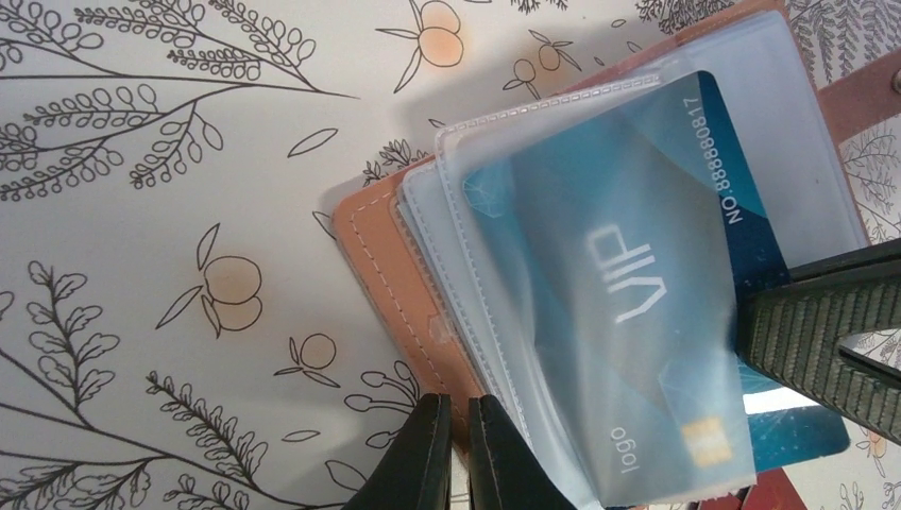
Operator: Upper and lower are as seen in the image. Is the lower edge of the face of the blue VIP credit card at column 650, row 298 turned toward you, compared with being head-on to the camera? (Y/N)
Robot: N
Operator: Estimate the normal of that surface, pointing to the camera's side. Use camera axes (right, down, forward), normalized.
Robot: (-0.04, 0.12, -0.99)
